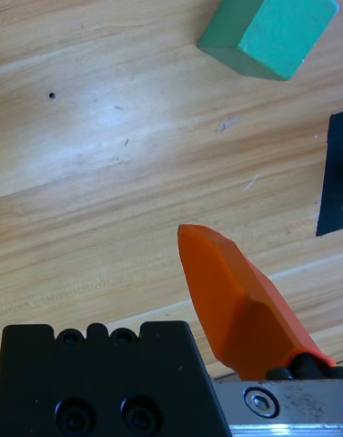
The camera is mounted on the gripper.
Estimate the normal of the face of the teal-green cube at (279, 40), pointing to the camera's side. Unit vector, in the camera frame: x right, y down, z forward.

x=0.40, y=0.43, z=-0.81

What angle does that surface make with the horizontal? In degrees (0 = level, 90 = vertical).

1 degree

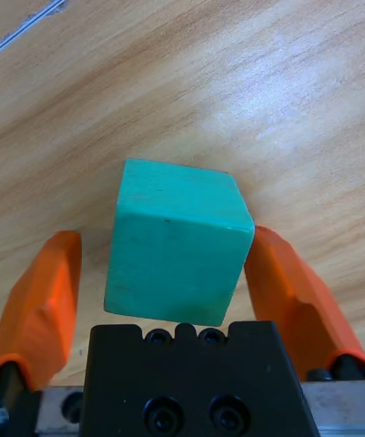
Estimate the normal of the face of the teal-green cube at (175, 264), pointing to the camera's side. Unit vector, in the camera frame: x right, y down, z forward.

x=0.06, y=0.47, z=-0.88

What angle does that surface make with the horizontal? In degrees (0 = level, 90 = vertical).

1 degree

